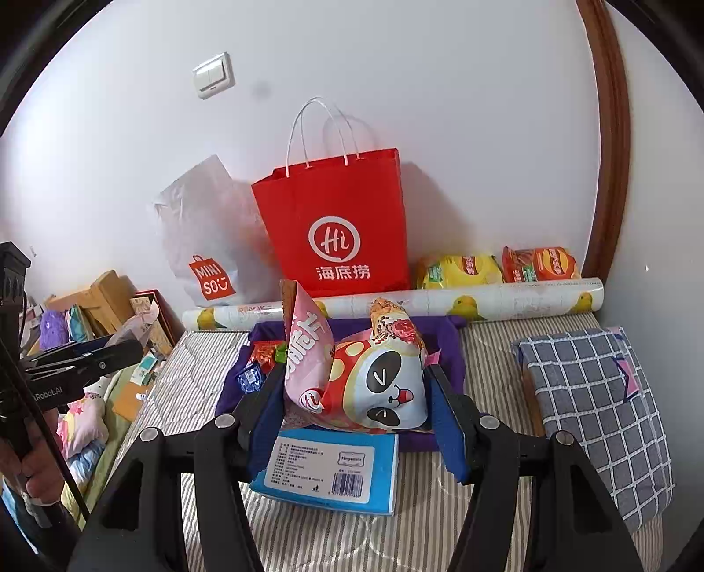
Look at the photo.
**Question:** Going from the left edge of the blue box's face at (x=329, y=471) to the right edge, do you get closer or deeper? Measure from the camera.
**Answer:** closer

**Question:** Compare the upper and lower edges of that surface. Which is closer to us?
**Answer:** the lower edge

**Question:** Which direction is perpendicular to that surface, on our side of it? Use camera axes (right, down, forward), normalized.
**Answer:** [-0.18, -0.78, -0.60]

